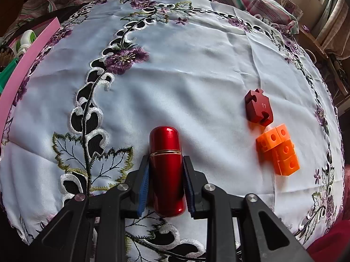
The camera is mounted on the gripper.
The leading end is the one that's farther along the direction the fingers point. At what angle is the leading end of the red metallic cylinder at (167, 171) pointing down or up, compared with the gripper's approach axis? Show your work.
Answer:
Ends: upper (164, 126); lower (170, 216)
Axis, lower to upper (right, down, forward): x=-0.08, y=-0.97, z=0.23
Fingers: x=-0.06, y=-0.32, z=0.95
Result: 58° up
